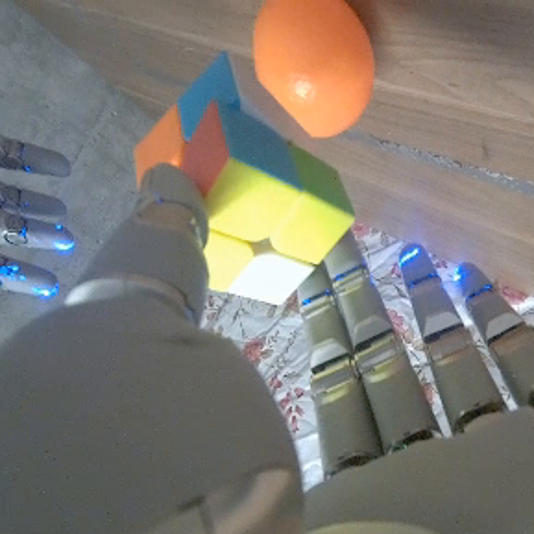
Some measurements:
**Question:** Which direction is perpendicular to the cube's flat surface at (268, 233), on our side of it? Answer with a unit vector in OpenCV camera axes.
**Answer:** [0.19, 0.69, -0.69]

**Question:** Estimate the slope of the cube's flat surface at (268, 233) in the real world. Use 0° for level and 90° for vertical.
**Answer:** 57°

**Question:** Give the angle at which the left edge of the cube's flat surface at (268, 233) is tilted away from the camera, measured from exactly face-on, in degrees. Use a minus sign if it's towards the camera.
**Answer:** -14

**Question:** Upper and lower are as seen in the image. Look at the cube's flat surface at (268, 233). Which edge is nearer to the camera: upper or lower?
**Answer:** upper

